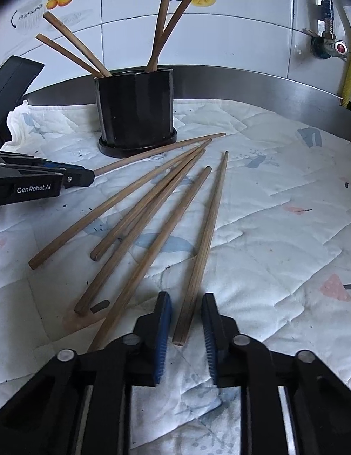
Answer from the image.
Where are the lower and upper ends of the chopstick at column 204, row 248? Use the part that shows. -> column 178, row 345 and column 227, row 151
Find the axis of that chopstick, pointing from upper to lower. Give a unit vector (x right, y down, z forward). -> [-0.27, 0.67, -0.69]
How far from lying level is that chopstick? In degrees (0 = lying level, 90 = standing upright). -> 1 deg
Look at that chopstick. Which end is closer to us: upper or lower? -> The lower end
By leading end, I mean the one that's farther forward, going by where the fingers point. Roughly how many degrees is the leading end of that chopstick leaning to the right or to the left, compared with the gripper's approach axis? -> 17 deg to the right
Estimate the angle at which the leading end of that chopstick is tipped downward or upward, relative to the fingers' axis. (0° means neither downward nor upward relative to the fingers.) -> 33 deg upward
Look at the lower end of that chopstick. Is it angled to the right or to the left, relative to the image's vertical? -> To the left
